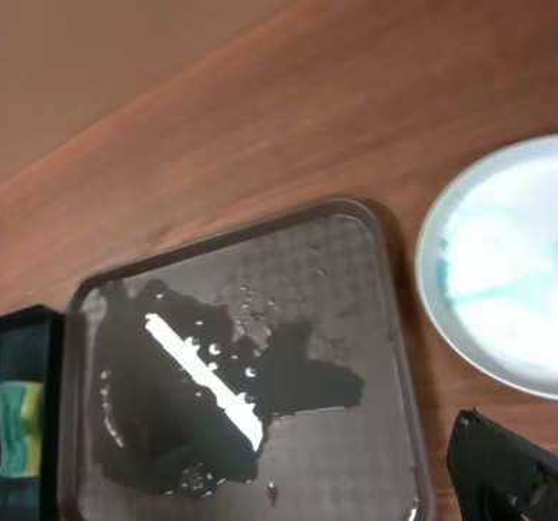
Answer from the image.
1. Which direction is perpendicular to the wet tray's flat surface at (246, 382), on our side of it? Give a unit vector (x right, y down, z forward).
(-0.44, -0.27, -0.86)
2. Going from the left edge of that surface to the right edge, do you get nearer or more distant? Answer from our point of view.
nearer
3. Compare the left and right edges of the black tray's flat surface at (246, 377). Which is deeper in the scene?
left
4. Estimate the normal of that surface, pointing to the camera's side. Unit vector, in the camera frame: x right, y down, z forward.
(-0.44, -0.27, -0.86)
